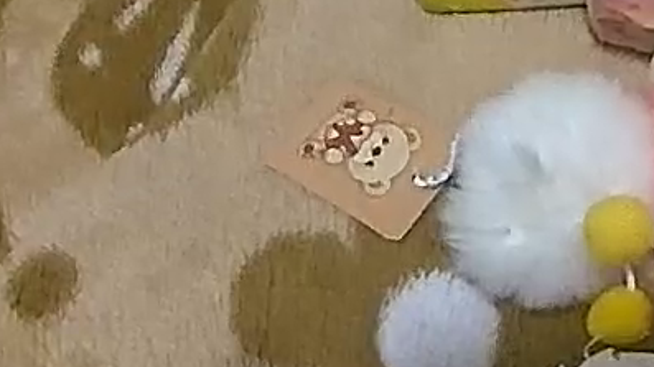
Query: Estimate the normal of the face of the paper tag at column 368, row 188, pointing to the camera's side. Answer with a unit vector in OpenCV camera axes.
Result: [-0.19, -0.50, -0.85]
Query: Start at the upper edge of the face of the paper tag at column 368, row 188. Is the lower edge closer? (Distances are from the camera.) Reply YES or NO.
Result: YES
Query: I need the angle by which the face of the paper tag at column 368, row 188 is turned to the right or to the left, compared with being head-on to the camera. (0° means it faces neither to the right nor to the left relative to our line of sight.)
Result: to the left by 10 deg
